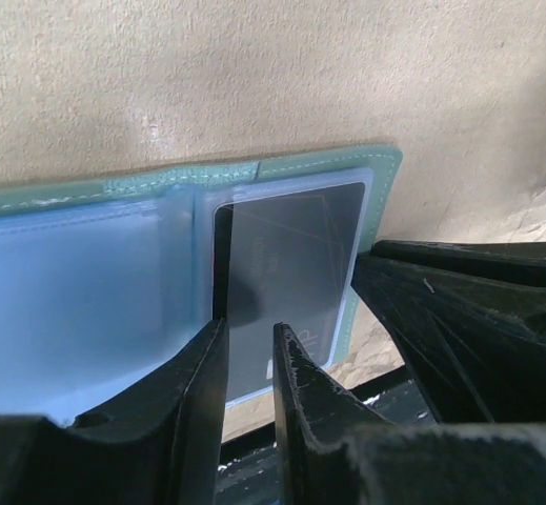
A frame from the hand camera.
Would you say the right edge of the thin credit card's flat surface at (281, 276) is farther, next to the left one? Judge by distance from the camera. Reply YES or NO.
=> YES
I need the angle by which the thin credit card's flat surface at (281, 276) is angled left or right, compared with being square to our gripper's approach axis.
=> right by 30°
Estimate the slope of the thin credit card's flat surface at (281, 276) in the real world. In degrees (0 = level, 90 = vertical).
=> 1°
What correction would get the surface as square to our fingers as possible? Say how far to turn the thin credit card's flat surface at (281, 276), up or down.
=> turn it down by 13°
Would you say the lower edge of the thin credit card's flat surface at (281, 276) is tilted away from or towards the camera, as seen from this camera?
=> away from the camera
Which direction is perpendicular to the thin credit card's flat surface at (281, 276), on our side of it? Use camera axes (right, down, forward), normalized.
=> x=0.50, y=0.50, z=-0.71
